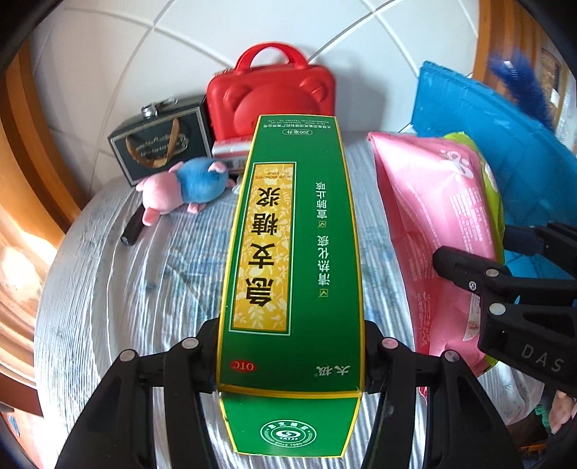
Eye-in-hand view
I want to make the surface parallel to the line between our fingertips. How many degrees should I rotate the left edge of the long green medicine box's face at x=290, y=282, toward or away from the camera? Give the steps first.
Normal (right, down, forward): x=-0.03, y=-0.53, z=-0.85
Line between the fingertips: x=1.00, y=0.01, z=0.02
Result: turn it 2 deg toward the camera
